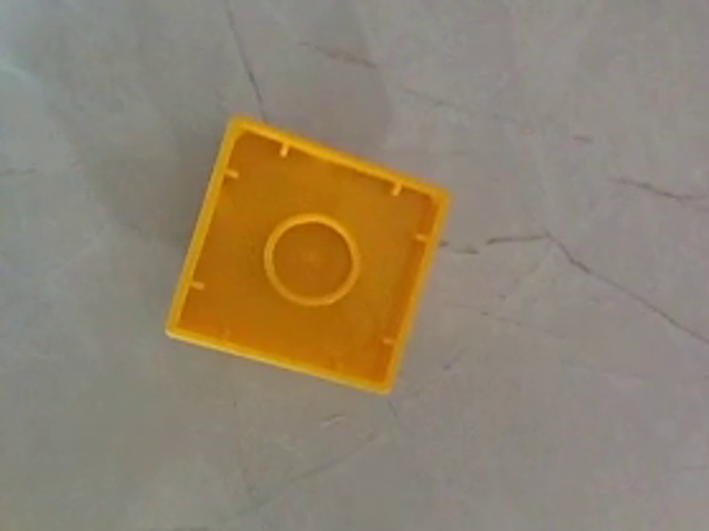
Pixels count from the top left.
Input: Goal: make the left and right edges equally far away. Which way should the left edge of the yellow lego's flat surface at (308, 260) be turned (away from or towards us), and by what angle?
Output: turn it away from us by 3 degrees
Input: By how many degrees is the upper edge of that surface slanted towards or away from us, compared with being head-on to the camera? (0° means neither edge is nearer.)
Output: towards us by 2 degrees
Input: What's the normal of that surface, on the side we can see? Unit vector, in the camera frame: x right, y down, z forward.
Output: (0.10, 0.04, -0.99)
